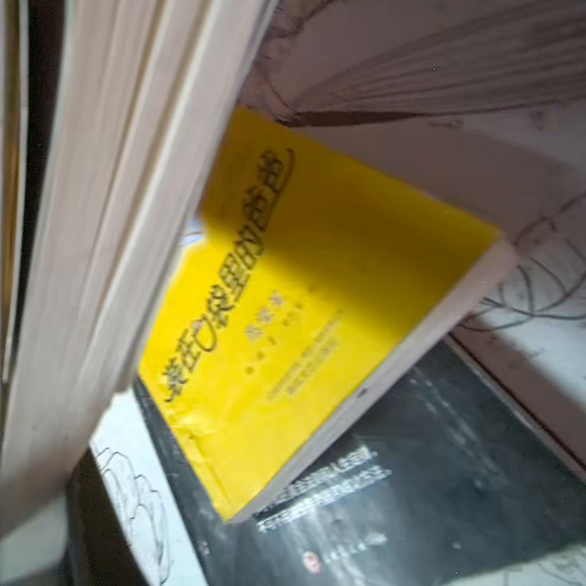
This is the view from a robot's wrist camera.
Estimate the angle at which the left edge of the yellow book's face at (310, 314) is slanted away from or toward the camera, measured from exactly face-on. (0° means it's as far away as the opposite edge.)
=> 32 degrees away
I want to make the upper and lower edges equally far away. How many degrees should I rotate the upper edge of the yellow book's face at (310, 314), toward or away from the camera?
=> Turn it 5 degrees toward the camera
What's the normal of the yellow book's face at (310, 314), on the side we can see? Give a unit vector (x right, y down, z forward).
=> (-0.55, -0.10, -0.83)
